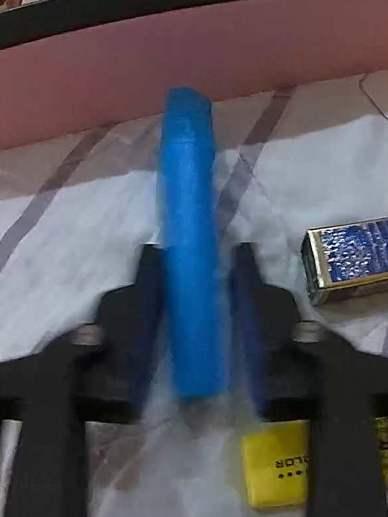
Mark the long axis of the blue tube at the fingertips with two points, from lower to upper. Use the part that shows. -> x=200, y=398 and x=182, y=88
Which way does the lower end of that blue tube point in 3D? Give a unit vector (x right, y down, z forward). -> x=0.06, y=0.94, z=-0.35
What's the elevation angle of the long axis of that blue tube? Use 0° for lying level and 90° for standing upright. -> 5°
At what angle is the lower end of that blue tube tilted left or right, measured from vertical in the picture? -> right by 3°
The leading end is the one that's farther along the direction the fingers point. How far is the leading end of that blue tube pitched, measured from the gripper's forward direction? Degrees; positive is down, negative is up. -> -39
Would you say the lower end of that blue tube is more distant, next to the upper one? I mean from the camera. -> no
